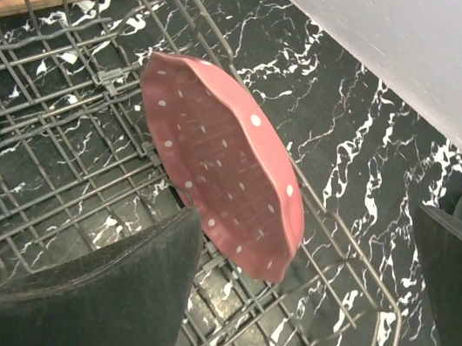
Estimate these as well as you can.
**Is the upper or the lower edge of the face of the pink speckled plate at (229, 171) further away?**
lower

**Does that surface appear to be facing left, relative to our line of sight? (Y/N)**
Y

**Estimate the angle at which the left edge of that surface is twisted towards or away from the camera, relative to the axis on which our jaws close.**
46 degrees away

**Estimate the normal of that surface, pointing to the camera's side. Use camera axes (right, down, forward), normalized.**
(-0.81, 0.45, -0.37)

